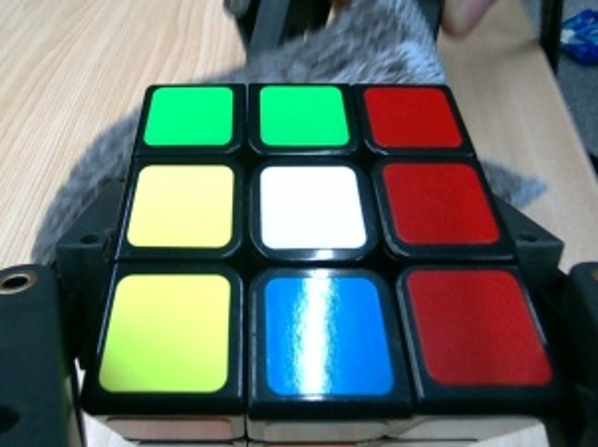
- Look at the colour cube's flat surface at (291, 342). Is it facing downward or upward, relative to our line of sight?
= Up.
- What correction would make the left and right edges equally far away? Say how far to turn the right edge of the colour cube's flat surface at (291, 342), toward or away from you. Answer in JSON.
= {"turn": "toward", "degrees": 3}
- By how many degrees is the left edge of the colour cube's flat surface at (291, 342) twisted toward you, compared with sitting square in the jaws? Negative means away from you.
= -1
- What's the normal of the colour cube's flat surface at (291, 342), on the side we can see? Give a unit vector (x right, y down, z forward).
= x=0.06, y=-0.53, z=-0.84
